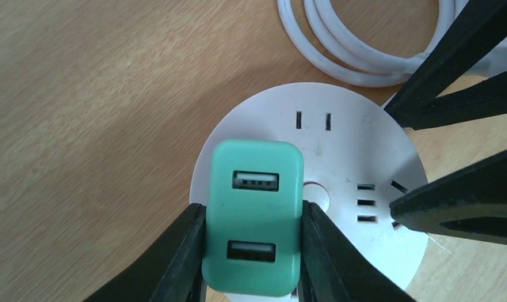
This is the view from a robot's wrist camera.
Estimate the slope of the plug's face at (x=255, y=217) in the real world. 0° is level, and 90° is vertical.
4°.
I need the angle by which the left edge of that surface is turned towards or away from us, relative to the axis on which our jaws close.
1° away from us.
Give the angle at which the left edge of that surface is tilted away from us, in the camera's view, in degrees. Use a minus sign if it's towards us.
1
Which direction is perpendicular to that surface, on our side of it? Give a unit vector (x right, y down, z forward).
x=-0.02, y=-0.05, z=-1.00
